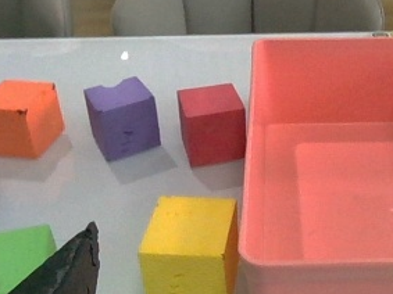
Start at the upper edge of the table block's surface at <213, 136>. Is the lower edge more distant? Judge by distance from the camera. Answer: yes
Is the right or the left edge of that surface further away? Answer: right
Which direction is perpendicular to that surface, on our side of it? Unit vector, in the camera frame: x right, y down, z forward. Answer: x=0.14, y=0.53, z=-0.83
